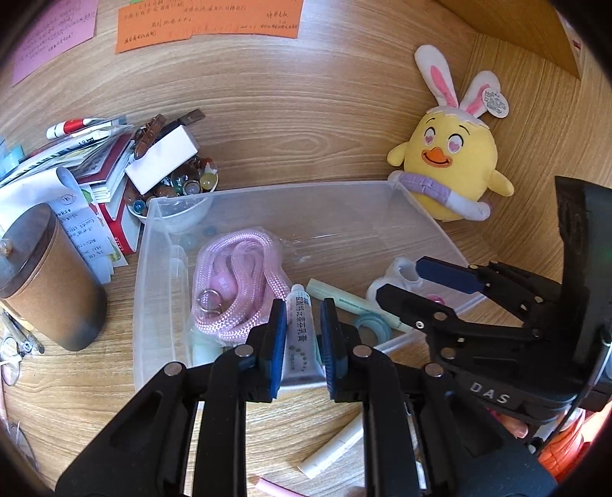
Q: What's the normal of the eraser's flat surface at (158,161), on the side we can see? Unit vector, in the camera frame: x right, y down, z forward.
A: x=0.43, y=0.51, z=-0.75
